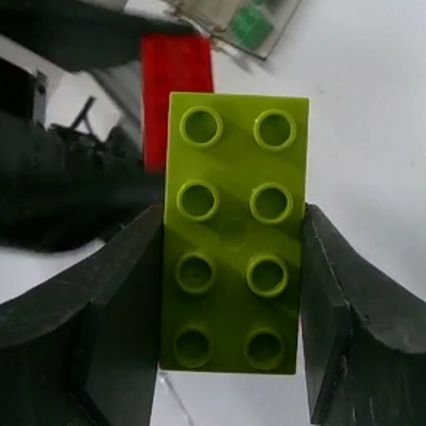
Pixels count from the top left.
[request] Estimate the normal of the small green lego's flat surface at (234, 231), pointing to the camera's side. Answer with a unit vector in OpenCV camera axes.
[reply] [-0.03, 0.04, -1.00]
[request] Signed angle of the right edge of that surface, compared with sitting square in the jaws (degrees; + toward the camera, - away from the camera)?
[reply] -3
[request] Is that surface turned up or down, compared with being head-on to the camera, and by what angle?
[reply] Down by 4 degrees
